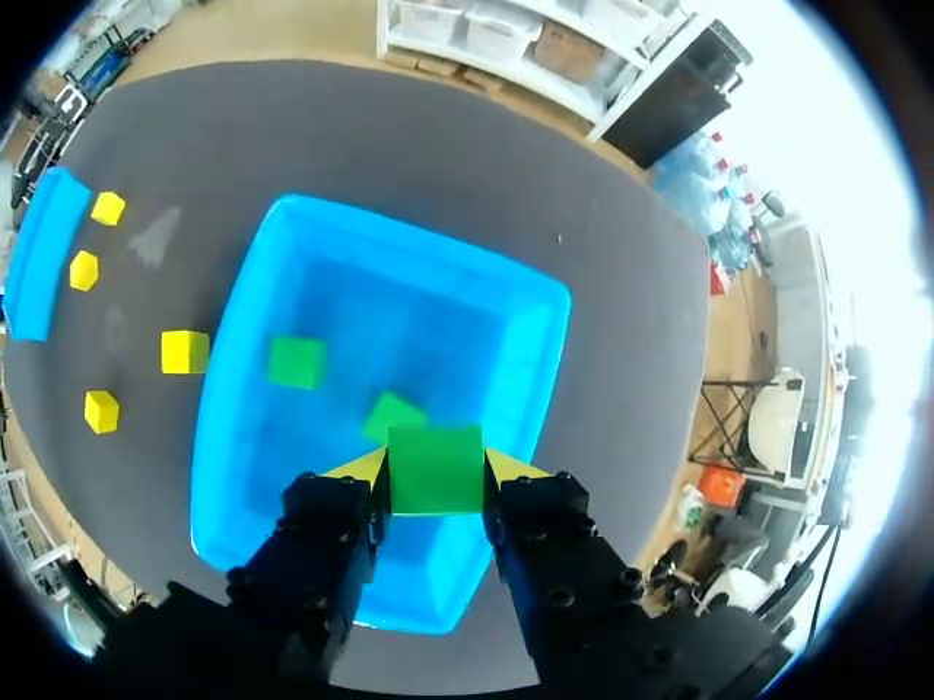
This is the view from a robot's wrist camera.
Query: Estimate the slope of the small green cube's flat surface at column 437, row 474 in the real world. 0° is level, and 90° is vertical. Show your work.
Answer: Normal (right, down, forward): x=0.08, y=-0.24, z=-0.97
Up: x=0.21, y=-0.05, z=-0.98
Result: 13 deg
